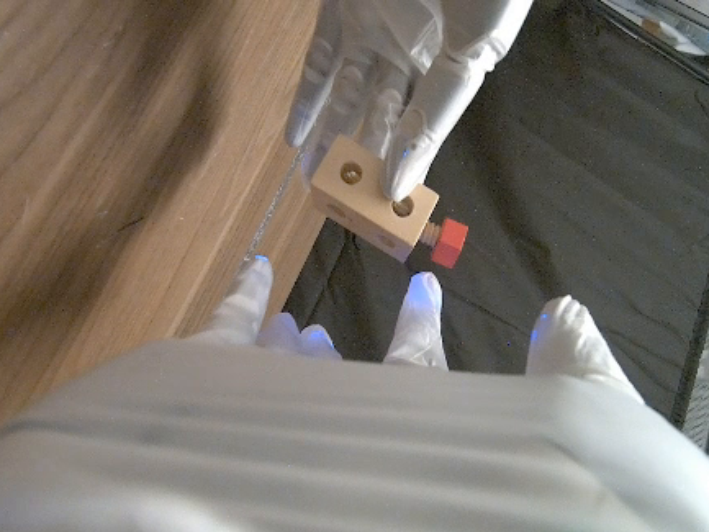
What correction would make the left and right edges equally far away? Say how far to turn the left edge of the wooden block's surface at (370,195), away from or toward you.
Turn it away from me by 7 degrees.

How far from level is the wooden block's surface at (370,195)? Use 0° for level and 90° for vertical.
85 degrees.

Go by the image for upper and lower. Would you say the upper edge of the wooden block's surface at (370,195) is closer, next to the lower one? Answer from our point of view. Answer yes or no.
No.

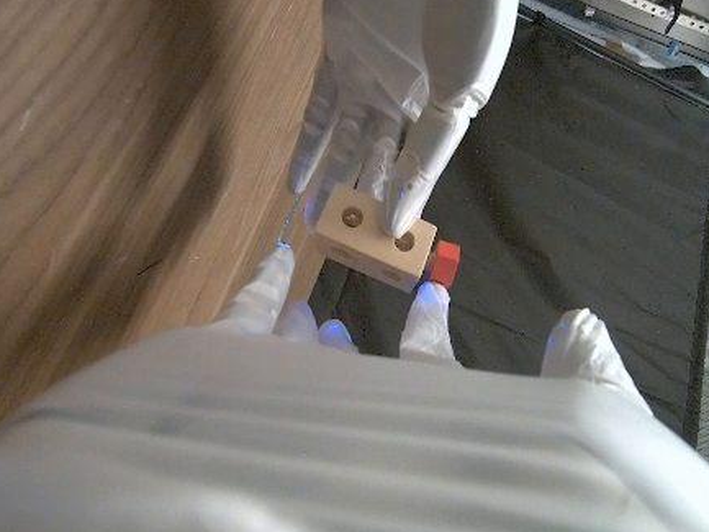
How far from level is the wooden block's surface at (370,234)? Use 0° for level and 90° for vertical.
90 degrees.

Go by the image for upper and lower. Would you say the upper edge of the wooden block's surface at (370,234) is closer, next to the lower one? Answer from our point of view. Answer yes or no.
No.

